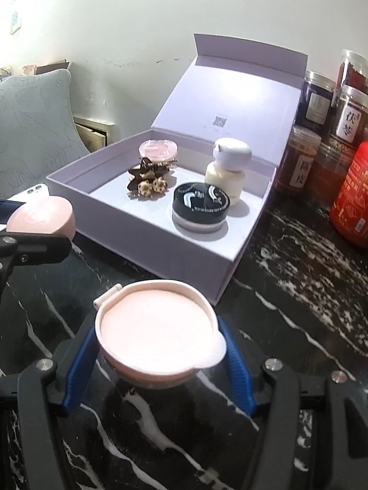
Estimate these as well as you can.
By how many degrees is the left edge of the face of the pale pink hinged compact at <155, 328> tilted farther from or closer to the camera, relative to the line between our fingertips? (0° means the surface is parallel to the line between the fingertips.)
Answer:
2 degrees closer to the camera
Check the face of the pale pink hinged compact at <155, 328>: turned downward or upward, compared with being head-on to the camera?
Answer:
upward
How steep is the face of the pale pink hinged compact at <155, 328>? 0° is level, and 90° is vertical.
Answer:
10 degrees
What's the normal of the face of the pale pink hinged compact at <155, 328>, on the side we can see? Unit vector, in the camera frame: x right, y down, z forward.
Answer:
(0.10, -0.81, -0.57)
